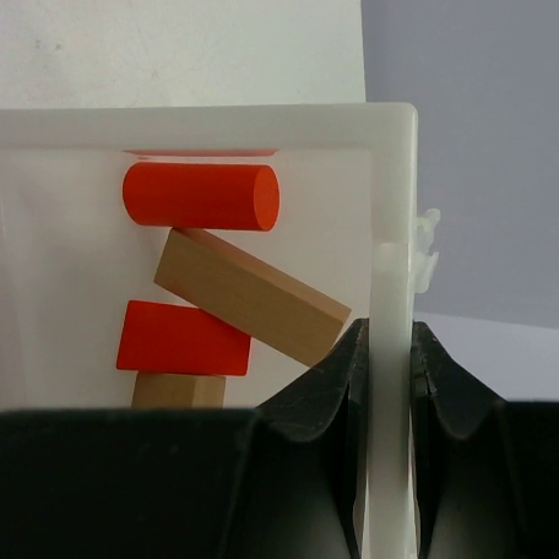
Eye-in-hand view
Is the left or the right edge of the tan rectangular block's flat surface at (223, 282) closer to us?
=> right
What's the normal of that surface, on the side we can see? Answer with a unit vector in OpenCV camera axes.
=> x=-0.32, y=-0.01, z=-0.95
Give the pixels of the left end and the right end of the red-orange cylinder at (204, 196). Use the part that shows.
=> (123, 193) and (279, 200)
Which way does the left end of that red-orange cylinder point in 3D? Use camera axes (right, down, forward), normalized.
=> x=-0.94, y=-0.07, z=0.32
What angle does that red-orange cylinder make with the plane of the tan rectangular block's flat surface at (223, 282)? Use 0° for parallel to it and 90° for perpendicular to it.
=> 0 degrees
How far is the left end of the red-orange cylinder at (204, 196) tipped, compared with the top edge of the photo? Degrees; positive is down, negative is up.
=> -3
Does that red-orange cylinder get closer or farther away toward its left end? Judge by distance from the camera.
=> farther away
